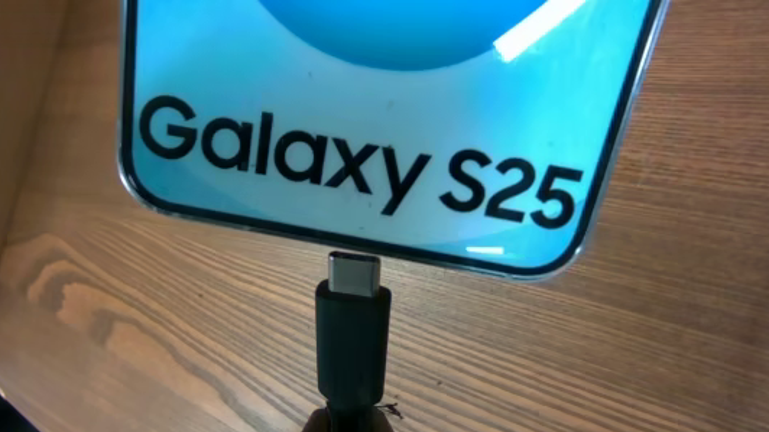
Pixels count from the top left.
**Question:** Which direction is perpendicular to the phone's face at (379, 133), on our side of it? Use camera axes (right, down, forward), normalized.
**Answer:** (-0.01, 0.11, -0.99)

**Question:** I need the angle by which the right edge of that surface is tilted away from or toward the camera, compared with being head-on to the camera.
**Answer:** toward the camera by 1°

